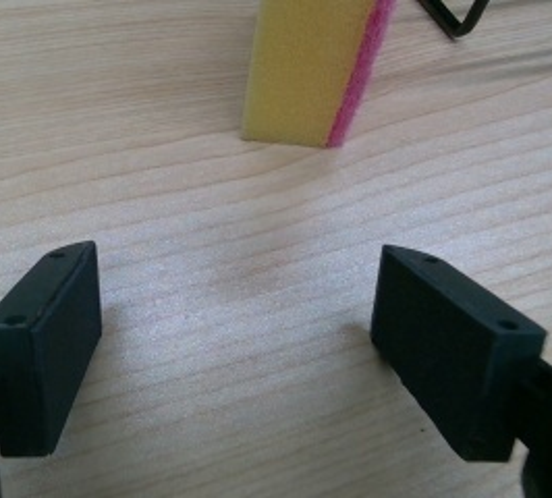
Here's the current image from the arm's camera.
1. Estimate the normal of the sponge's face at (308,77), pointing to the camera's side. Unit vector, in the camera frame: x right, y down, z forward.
[-0.08, 0.85, -0.52]
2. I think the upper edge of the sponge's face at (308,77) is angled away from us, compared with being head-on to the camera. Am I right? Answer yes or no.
No
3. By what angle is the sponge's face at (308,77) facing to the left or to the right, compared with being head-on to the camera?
Left by 1°
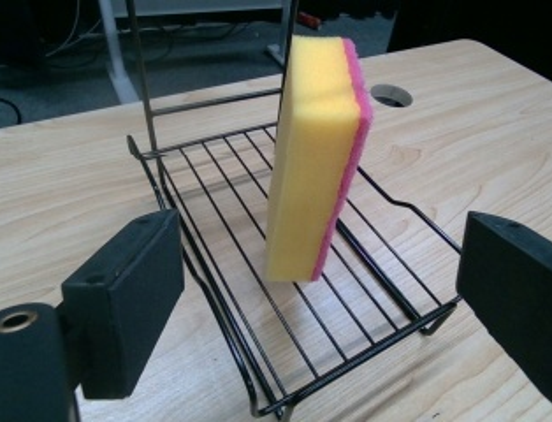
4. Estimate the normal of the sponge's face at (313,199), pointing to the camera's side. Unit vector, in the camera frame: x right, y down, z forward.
[-0.13, 0.70, -0.70]
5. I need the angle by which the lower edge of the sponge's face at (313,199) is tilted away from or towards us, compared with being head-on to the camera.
Away by 43°
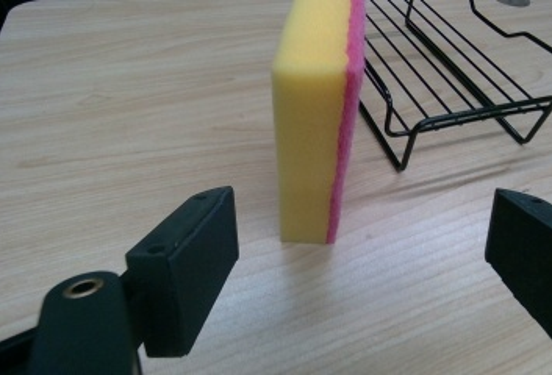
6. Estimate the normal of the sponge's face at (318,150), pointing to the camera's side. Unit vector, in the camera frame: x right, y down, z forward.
[-0.17, 0.77, -0.61]
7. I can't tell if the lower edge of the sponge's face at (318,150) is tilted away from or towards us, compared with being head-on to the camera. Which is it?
Away
